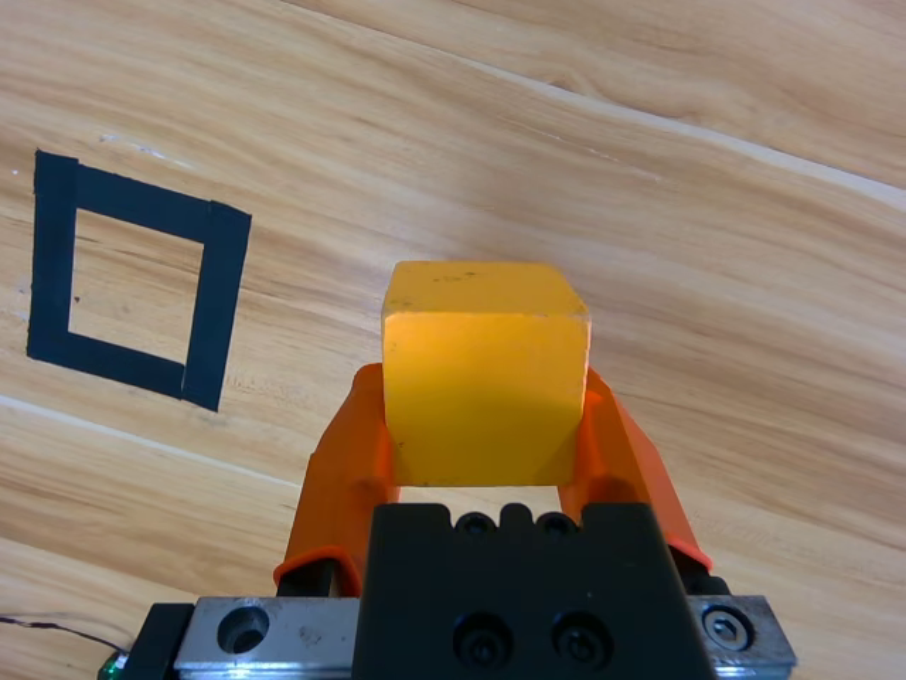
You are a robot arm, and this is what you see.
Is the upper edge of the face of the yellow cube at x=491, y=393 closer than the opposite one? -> yes
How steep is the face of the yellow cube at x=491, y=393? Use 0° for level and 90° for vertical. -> 6 degrees
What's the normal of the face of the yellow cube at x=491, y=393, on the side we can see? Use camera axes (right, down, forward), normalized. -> x=0.00, y=0.34, z=-0.94
